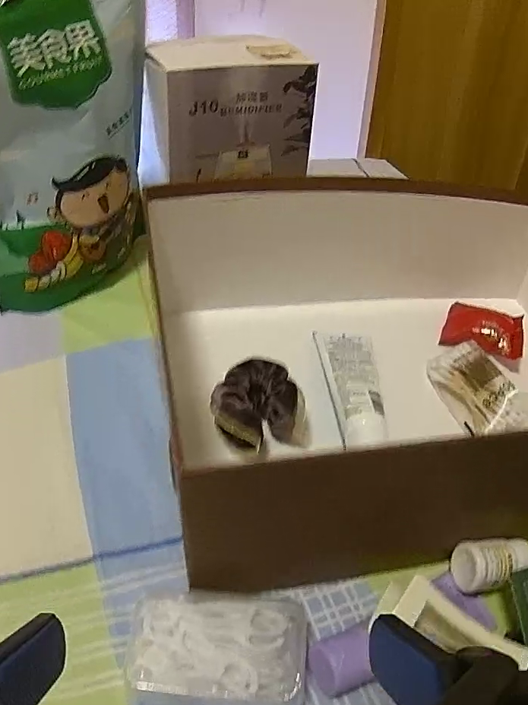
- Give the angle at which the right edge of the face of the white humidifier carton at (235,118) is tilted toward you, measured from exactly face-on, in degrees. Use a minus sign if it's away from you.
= -25
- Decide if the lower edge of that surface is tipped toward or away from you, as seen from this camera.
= Away
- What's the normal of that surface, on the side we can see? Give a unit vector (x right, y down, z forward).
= x=0.43, y=0.62, z=-0.65
